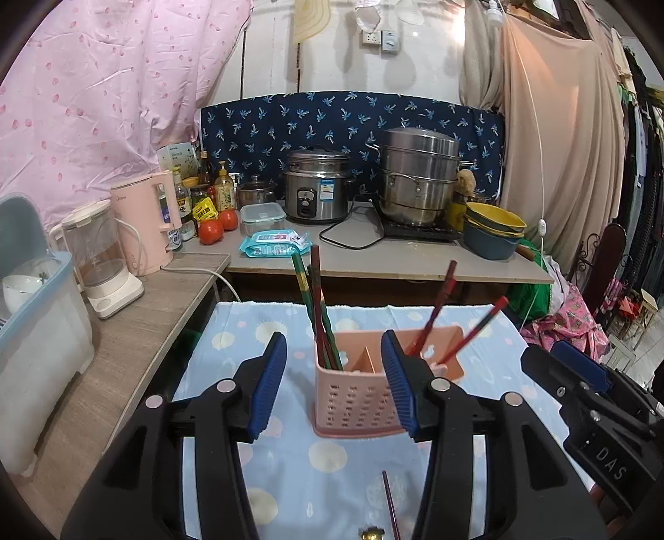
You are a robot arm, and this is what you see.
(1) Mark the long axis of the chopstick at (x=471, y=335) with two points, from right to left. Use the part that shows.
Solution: (x=506, y=298) and (x=434, y=369)
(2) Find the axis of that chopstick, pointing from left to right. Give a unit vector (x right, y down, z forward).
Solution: (0.43, -0.75, -0.51)
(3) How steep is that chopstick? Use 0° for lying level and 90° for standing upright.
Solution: 68 degrees
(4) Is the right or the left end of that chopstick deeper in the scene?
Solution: Left
